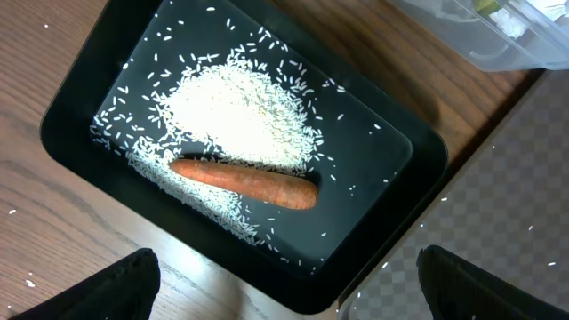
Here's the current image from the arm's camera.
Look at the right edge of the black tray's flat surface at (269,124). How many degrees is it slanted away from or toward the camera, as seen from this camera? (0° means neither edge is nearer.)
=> Toward the camera by 3 degrees.
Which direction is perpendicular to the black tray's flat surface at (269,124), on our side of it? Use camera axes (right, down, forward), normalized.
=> x=0.00, y=0.19, z=-0.98
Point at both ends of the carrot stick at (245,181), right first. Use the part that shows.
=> (316,198) and (170,163)
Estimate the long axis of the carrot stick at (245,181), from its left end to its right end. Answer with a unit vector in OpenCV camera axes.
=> x=0.97, y=0.23, z=-0.03
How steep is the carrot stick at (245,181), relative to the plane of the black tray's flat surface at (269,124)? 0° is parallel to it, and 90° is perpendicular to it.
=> 4 degrees.
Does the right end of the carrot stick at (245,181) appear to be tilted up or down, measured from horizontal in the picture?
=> Down.
